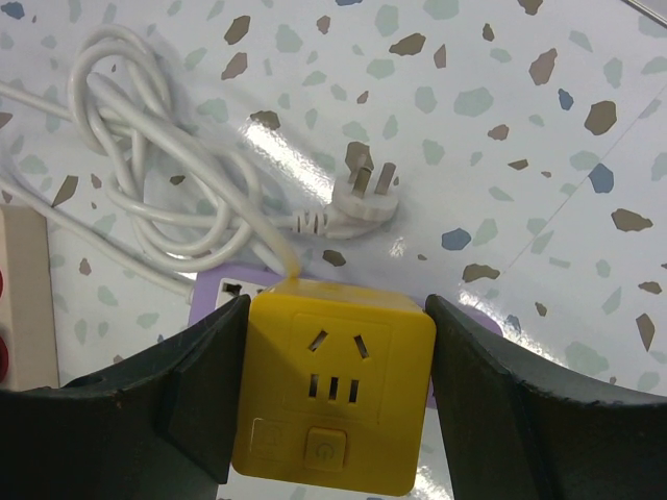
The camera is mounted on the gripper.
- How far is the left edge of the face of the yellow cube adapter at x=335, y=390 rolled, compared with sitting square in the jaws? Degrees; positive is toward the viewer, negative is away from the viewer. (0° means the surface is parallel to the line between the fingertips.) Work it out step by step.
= Normal (right, down, forward): x=-0.04, y=-0.02, z=-1.00
Line between the fingertips: x=1.00, y=0.00, z=-0.02
Result: -1
